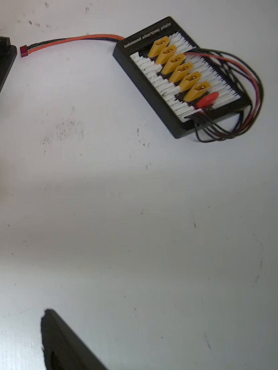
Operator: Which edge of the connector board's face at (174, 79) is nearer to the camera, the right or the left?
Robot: left
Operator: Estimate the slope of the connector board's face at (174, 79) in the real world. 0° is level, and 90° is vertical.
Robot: 0 deg
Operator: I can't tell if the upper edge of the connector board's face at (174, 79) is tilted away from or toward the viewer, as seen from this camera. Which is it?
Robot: away
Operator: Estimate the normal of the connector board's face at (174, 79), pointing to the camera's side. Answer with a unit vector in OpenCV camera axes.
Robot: [0.33, -0.32, -0.89]
